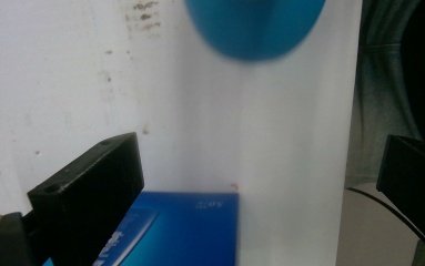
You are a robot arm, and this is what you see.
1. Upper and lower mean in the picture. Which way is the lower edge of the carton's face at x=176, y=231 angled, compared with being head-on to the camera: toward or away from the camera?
Toward
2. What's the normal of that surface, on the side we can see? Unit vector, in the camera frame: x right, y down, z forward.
[-0.03, -0.96, -0.26]
